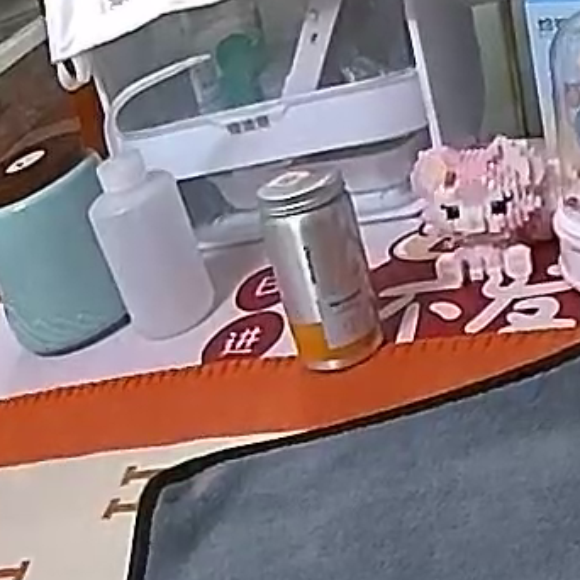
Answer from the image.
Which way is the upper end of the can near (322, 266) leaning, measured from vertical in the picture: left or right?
left
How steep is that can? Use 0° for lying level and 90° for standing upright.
82 degrees
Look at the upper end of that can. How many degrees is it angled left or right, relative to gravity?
2 degrees right
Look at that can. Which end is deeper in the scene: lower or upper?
lower
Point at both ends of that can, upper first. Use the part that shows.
(297, 167) and (348, 365)
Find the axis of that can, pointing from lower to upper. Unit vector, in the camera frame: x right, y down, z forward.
[-0.28, -0.90, -0.33]
